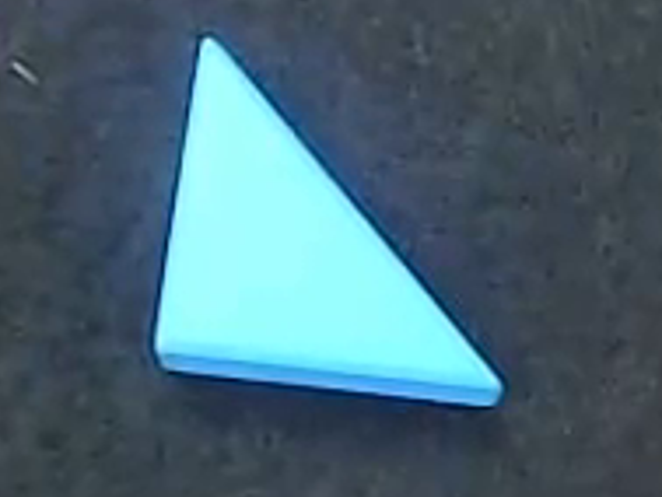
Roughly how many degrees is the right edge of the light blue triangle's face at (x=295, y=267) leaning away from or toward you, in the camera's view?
toward by 2 deg
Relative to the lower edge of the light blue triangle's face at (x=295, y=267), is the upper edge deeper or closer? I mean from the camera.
deeper
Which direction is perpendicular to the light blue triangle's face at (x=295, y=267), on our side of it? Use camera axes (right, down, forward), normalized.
x=-0.02, y=-0.30, z=-0.95
